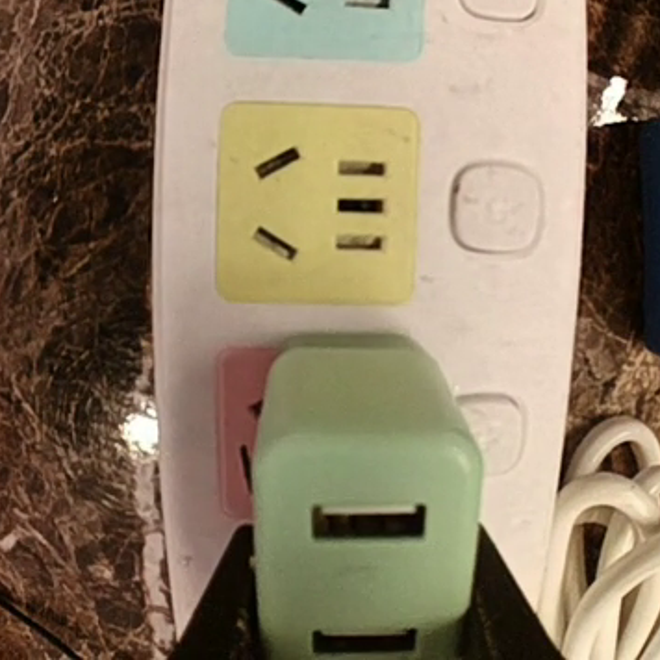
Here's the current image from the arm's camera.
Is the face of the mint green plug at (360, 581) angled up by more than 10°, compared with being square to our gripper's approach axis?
yes
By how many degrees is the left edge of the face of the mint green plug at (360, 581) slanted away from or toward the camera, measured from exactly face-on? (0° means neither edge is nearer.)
toward the camera by 3°
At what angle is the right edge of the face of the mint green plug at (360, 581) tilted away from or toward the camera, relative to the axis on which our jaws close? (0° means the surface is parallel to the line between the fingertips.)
away from the camera by 3°
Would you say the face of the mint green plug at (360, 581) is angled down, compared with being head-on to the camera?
yes
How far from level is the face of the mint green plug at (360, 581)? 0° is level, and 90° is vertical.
3°
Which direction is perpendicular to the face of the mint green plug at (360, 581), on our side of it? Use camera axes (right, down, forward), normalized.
x=-0.01, y=0.20, z=-0.98
